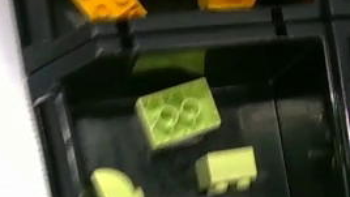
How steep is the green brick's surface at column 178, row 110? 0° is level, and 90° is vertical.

2°

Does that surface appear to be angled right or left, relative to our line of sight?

right

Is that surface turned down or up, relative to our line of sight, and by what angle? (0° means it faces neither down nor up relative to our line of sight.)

up by 14°

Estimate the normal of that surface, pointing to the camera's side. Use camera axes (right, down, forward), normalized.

(0.21, -0.26, -0.94)

